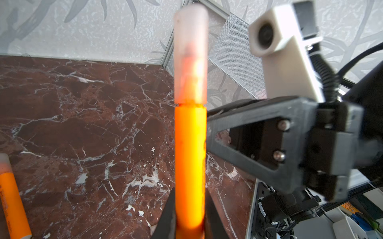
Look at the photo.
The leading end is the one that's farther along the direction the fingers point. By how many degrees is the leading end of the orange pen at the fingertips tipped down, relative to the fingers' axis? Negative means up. -70
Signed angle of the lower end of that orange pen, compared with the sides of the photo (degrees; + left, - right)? 0
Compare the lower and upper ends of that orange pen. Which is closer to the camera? The upper end
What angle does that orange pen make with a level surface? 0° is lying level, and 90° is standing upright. 48°
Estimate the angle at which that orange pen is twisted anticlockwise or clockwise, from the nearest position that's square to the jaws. 0°
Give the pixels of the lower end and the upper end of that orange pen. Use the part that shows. 190,238 and 189,3
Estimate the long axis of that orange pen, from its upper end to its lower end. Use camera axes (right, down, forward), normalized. (0.00, 0.99, 0.12)
